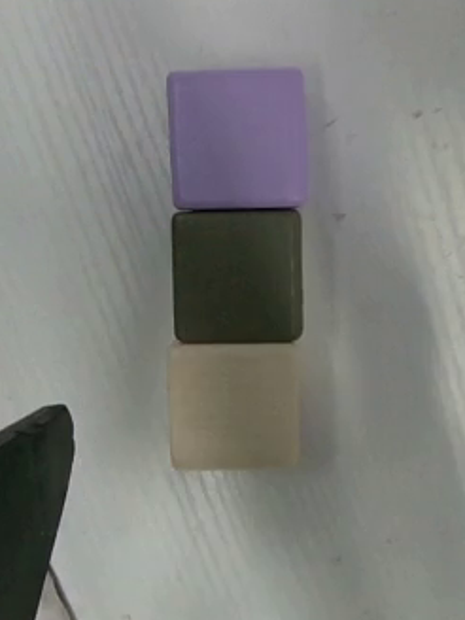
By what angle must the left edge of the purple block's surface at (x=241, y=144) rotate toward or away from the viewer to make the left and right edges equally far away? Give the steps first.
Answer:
Normal (right, down, forward): [-0.09, 0.10, -0.99]
Result: Turn it 4° toward the viewer.
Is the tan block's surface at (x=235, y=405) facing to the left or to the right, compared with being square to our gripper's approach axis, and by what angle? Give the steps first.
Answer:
Normal (right, down, forward): [-0.09, 0.11, -0.99]
Fingers: [0.06, -0.76, 0.64]
Result: 1° right.
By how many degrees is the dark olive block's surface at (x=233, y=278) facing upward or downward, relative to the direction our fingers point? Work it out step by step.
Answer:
Normal (right, down, forward): [-0.10, 0.14, -0.98]
Fingers: [0.06, -0.76, 0.64]
Result: 42° up.
